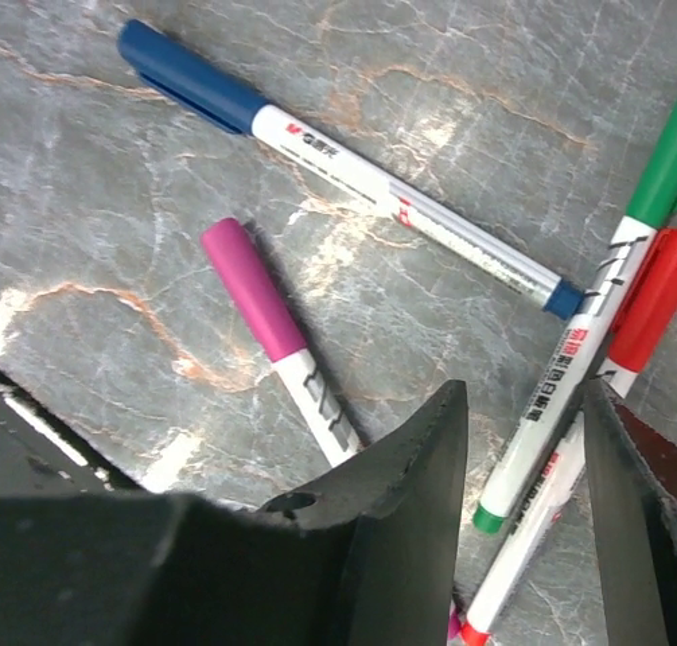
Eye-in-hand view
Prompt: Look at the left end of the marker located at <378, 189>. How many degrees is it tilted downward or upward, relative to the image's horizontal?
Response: Up by 30 degrees

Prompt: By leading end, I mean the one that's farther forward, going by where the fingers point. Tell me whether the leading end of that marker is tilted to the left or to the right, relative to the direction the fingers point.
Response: Left

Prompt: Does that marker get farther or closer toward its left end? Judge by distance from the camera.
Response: Farther

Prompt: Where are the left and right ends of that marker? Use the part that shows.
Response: <117, 37> and <578, 306>

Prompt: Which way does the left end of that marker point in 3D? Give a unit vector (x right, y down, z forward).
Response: [-0.83, -0.50, 0.24]

